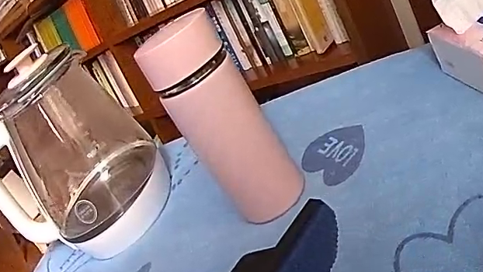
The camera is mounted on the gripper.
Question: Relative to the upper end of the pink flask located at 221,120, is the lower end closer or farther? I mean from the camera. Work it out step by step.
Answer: Ends: lower 286,210; upper 164,25
Axis, upper to lower (right, down, forward): (0.53, 0.76, 0.38)
Result: Farther.

